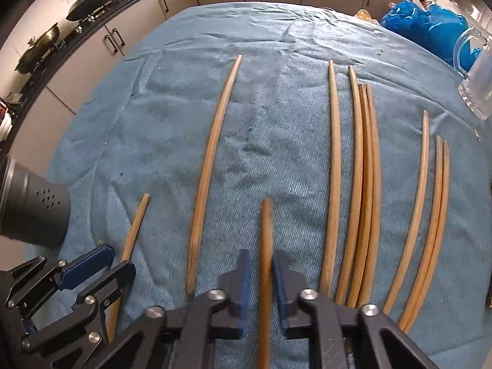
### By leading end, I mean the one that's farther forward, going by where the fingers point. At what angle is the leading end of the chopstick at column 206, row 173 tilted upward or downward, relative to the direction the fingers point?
59 deg upward

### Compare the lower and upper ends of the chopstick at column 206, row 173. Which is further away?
the upper end

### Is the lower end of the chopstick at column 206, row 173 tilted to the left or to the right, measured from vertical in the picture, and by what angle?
12 deg to the left

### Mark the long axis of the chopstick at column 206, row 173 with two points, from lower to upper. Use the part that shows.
column 189, row 295 and column 238, row 54

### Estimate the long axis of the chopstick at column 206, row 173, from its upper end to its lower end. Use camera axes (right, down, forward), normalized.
[-0.11, 0.92, -0.37]

